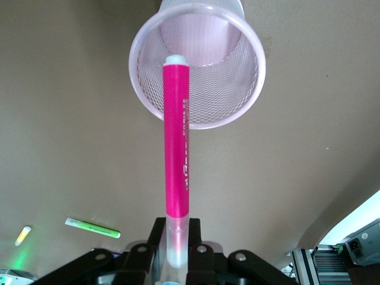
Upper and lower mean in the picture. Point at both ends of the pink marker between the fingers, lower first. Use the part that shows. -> 178,267 and 174,55
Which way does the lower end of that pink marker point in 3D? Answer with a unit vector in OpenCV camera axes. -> x=0.00, y=0.96, z=0.27
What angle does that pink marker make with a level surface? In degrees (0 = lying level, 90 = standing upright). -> 30°
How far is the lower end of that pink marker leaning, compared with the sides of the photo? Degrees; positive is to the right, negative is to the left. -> 1
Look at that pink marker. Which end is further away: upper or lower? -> lower
